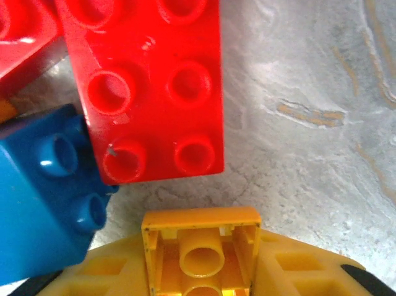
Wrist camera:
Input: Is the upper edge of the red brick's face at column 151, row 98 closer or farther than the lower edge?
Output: Closer
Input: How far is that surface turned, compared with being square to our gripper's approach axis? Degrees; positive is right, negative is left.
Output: 4
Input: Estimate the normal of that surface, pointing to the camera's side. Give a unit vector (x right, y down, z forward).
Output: [0.07, 0.37, -0.93]
